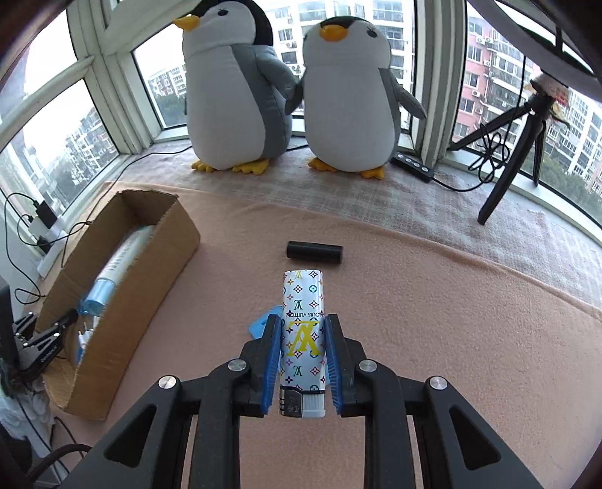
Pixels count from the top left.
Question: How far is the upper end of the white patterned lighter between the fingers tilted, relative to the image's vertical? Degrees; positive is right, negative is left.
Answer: -1

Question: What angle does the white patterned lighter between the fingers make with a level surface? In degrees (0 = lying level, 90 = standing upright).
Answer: 7°

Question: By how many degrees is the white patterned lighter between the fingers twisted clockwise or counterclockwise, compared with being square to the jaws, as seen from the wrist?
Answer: 2° counterclockwise

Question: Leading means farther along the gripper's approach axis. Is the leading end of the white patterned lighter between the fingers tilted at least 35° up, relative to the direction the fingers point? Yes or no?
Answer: yes

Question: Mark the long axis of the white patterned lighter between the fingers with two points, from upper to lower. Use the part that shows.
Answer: <301, 270> and <304, 417>

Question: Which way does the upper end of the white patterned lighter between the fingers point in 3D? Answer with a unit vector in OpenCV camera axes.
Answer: (-0.02, -0.85, 0.53)

